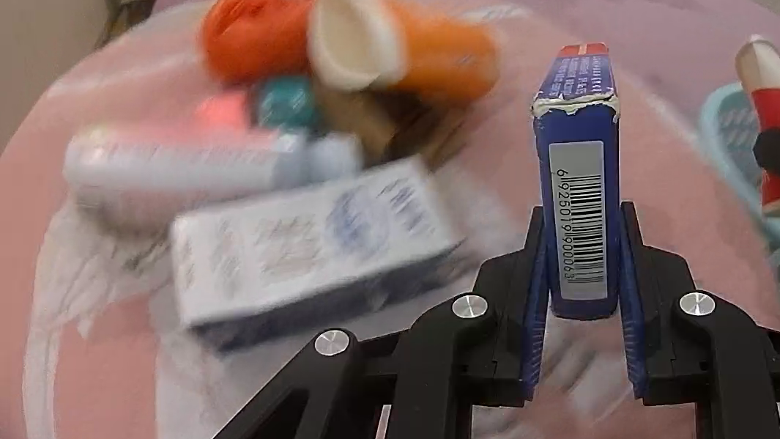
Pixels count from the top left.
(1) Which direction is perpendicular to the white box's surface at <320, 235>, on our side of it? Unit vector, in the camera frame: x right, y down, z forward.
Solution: [-0.01, -0.53, -0.85]
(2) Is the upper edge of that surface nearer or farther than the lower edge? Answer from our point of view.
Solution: farther
